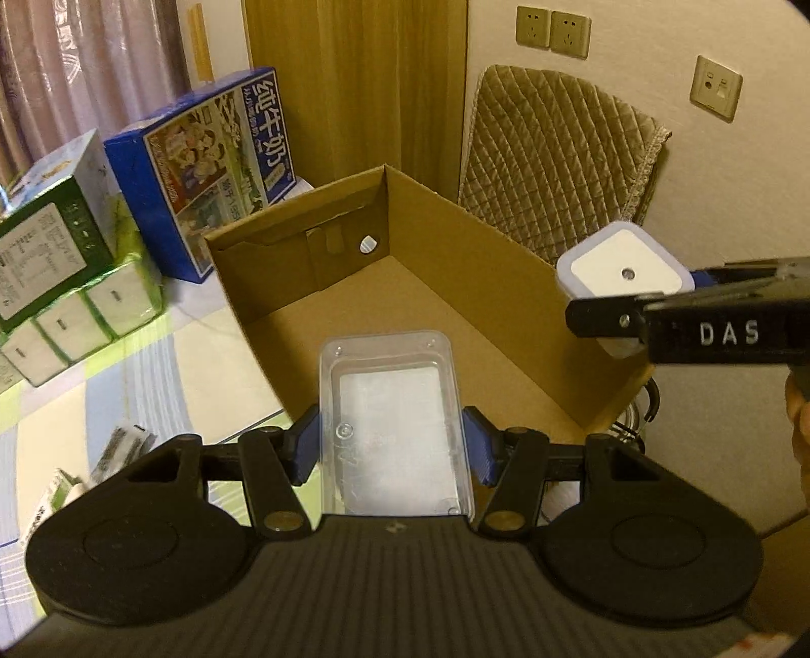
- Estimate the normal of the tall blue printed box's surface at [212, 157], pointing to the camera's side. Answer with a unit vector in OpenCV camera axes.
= (0.95, 0.21, -0.22)
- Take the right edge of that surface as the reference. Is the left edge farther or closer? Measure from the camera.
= Closer
